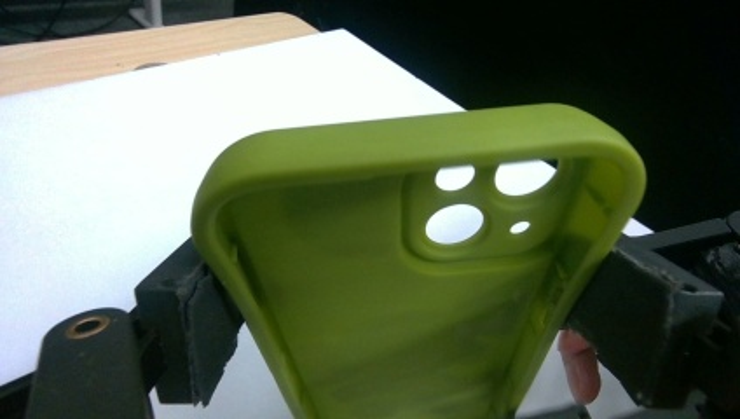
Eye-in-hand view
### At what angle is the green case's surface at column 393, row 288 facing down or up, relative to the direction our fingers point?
16 degrees down

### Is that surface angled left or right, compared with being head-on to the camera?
Right

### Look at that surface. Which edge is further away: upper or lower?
The lower edge

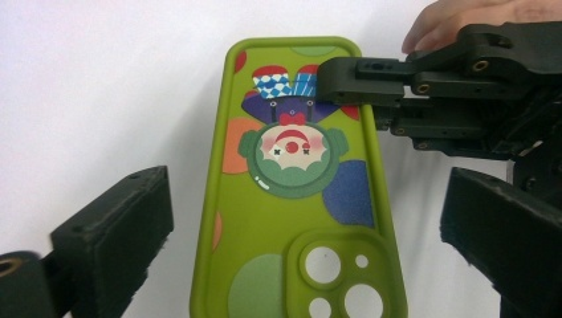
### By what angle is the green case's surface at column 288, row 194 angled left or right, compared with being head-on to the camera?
0 degrees

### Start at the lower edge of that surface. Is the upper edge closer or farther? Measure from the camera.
Farther

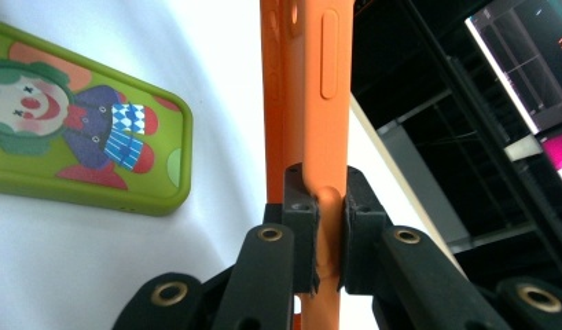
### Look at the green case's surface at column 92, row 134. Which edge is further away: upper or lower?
The upper edge

